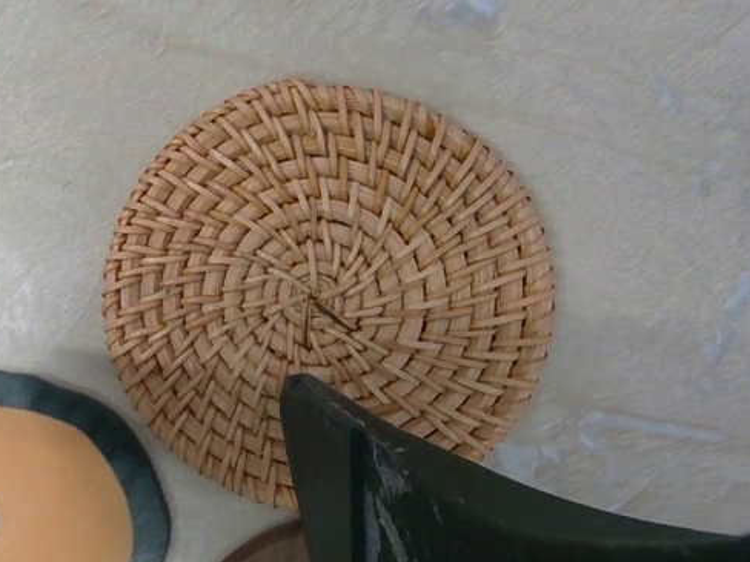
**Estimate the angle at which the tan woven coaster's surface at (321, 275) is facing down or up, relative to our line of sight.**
1 degree up

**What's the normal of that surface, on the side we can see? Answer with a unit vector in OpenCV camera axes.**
x=0.11, y=0.00, z=-0.99

